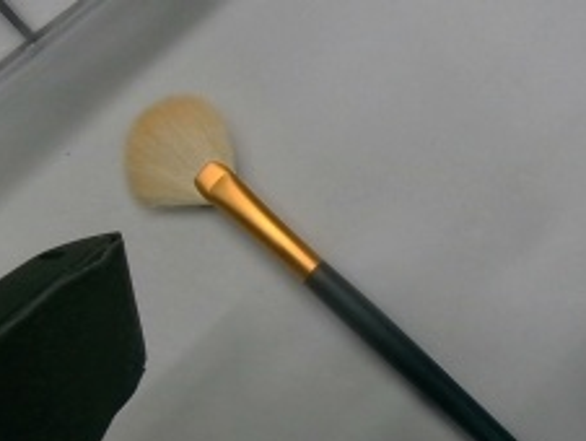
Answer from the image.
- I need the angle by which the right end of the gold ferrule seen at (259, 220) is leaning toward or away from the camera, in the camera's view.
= 13° toward.
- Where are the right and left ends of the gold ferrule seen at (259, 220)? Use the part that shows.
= (314, 268) and (202, 169)
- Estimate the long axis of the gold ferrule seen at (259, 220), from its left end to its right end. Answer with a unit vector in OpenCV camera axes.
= (0.74, 0.65, -0.17)
